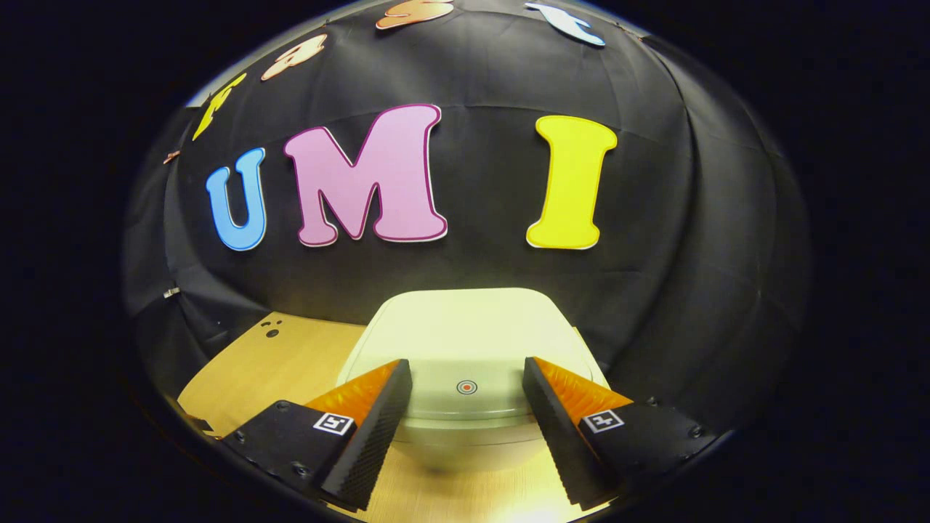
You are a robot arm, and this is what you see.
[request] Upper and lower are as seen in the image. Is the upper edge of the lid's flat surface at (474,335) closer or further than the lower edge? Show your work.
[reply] Normal (right, down, forward): [-0.04, -0.94, -0.33]
Result: Further
